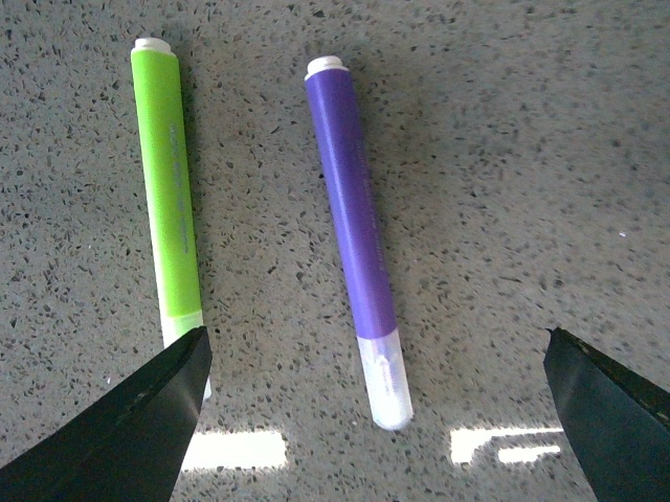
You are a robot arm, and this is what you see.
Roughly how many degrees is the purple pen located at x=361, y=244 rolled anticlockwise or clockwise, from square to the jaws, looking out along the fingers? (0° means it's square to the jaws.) 14° anticlockwise
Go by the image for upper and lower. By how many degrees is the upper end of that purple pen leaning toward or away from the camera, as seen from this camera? 6° toward
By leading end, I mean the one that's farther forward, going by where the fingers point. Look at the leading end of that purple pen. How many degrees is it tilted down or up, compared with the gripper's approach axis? 66° up
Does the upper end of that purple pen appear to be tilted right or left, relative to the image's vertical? left
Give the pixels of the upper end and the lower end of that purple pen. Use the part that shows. x=323, y=57 and x=397, y=429
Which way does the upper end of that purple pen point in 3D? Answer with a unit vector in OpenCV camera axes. (-0.20, -0.98, -0.08)
